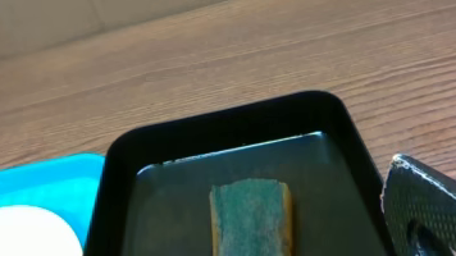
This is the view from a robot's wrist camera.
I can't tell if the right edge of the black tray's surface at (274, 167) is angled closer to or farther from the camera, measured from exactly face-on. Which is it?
closer to the camera
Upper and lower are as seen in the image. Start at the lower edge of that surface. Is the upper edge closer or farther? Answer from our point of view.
farther
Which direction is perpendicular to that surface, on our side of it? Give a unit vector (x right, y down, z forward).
x=-0.21, y=-0.74, z=-0.64
